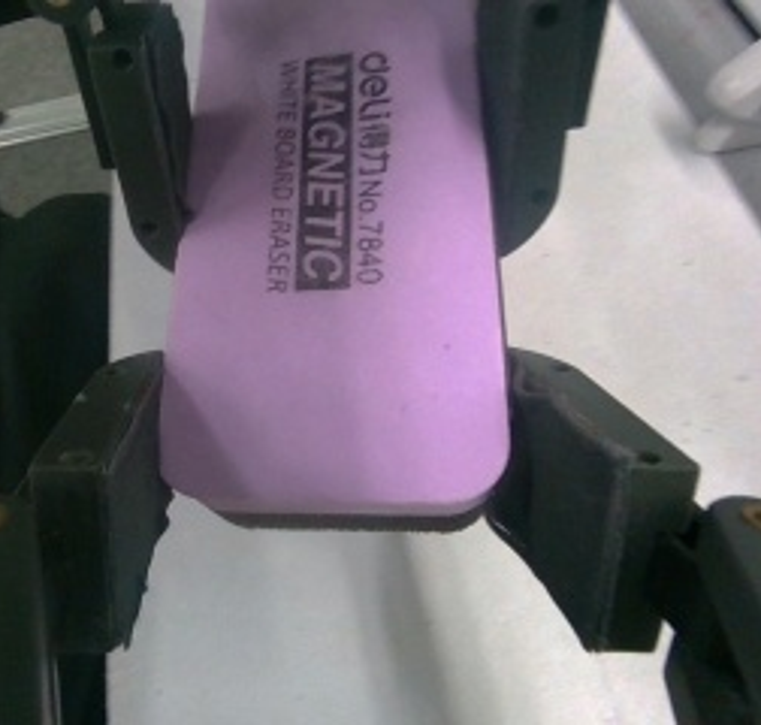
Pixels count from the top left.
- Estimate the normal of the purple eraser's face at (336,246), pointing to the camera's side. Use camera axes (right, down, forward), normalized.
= (-0.03, -0.33, -0.94)
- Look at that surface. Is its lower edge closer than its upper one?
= Yes.
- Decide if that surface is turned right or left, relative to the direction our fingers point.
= Left.
